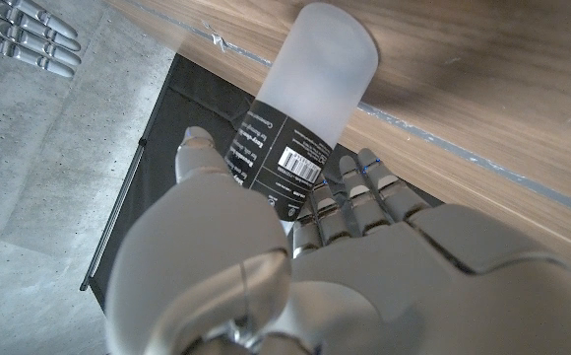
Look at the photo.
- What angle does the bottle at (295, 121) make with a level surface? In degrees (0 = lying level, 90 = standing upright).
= 85 deg
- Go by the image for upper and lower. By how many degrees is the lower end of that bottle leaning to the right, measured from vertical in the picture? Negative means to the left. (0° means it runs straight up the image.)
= -27
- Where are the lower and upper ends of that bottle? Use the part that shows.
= (249, 211) and (349, 14)
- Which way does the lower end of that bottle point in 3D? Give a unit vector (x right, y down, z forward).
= (-0.48, 0.88, 0.00)
